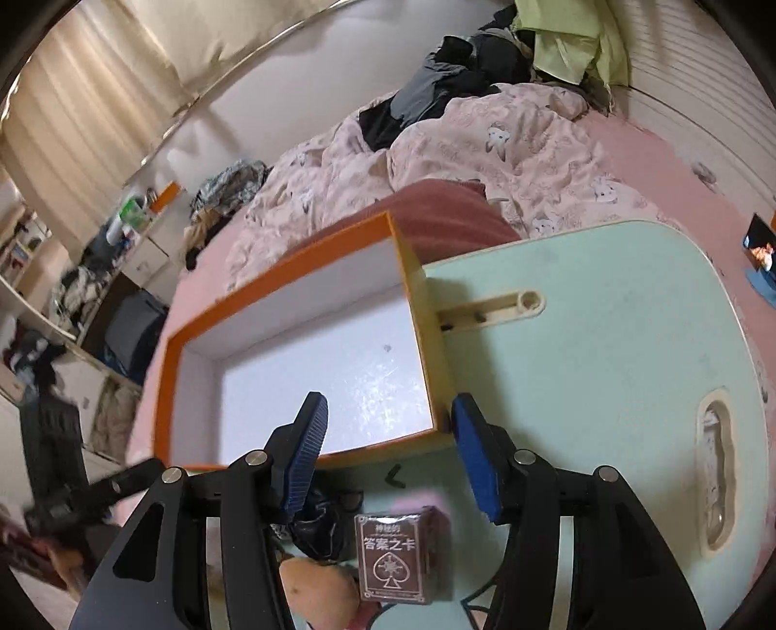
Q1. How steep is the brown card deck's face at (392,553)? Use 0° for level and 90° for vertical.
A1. 2°

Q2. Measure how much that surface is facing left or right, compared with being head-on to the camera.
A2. left by 25°

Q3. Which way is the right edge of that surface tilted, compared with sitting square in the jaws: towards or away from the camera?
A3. towards

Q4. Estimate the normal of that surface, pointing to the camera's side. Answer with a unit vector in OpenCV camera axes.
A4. (-0.41, -0.45, -0.79)

